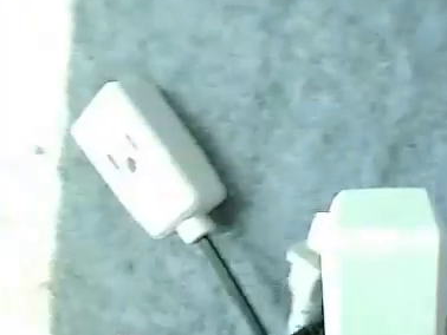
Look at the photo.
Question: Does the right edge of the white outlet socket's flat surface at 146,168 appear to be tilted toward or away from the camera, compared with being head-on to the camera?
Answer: Toward.

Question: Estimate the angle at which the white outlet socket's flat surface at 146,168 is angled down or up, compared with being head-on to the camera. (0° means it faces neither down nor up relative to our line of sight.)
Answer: 12 deg down.

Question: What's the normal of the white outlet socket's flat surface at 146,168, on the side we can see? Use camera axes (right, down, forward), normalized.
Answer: (-0.60, 0.14, -0.79)

